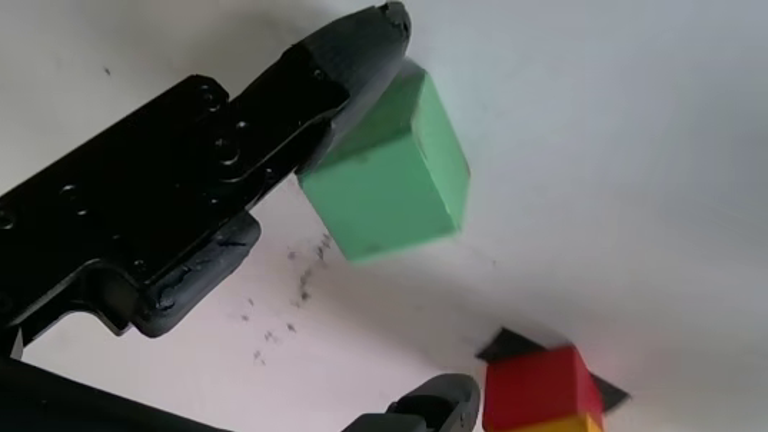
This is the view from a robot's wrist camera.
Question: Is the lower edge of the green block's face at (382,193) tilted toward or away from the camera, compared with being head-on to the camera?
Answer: Away

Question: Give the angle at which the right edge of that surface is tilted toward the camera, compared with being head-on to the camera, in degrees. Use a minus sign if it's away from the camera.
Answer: 11

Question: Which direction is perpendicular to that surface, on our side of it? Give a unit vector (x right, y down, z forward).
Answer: (-0.15, 0.56, -0.82)

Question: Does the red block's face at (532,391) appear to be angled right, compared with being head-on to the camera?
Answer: No

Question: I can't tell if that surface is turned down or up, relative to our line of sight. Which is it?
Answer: Up

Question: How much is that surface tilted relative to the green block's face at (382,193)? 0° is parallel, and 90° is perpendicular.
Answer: 85 degrees

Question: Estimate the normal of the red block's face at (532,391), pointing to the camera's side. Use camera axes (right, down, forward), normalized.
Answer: (-0.49, -0.80, -0.35)

